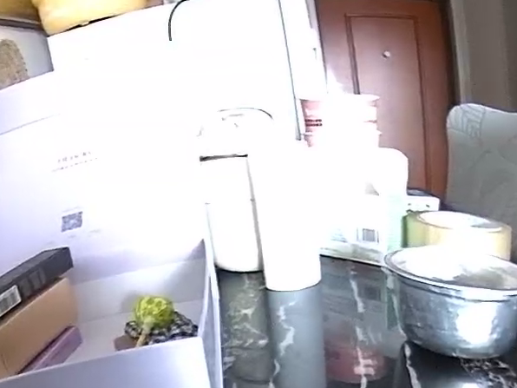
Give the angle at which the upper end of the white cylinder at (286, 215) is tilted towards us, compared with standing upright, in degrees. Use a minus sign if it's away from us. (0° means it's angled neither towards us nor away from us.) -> -2
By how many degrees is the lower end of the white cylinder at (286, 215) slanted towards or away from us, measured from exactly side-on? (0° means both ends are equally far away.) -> 8° away from us
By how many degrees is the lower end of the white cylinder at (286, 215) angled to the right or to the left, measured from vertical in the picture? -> 6° to the right
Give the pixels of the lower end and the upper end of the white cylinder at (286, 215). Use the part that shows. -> (293, 290) and (278, 141)
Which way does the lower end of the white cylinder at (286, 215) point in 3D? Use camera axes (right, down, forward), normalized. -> x=0.10, y=0.99, z=0.09
